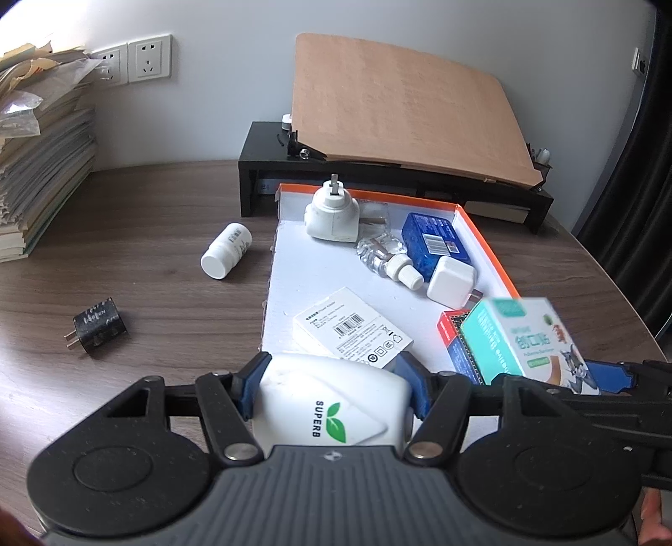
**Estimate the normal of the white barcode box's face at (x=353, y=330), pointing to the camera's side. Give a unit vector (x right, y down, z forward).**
[0.11, -0.74, -0.66]

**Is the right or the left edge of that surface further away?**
right

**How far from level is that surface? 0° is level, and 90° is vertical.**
1 degree

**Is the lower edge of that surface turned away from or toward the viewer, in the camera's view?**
toward

